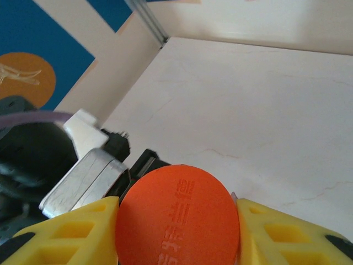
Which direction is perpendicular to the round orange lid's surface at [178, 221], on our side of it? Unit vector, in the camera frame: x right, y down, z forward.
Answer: (0.00, -0.52, -0.85)
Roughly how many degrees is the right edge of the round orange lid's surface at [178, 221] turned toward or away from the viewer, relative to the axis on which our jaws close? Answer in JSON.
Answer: {"direction": "none", "degrees": 0}
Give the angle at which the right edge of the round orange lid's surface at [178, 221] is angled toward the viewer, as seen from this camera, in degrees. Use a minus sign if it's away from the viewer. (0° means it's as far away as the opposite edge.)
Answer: 0
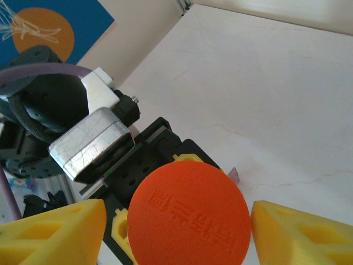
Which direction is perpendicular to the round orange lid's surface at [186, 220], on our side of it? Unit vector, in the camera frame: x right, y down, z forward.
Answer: (0.07, -0.40, -0.91)
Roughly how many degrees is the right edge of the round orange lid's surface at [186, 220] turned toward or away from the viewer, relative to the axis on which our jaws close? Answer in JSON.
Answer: {"direction": "away", "degrees": 4}
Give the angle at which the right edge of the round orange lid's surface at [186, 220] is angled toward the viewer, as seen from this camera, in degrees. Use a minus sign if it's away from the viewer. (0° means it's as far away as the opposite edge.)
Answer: -7
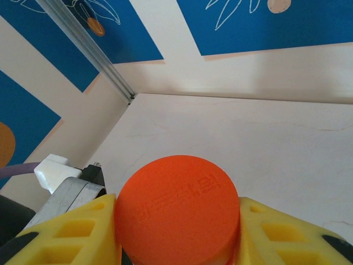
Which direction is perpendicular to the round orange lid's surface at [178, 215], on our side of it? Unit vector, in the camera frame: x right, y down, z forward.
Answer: (-0.08, -0.69, -0.72)
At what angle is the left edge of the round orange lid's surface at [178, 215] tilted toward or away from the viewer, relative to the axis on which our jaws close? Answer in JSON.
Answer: {"direction": "away", "degrees": 5}
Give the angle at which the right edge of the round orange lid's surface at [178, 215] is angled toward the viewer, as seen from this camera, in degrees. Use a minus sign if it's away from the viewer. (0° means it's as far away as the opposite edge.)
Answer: 4
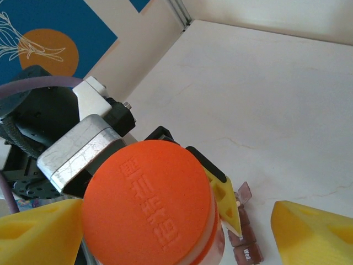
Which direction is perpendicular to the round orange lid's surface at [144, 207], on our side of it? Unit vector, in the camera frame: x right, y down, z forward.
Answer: (-0.11, -0.50, -0.86)
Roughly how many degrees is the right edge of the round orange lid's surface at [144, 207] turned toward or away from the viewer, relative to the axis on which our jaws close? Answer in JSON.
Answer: {"direction": "toward", "degrees": 6}
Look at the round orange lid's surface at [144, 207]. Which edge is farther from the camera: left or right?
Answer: Left.
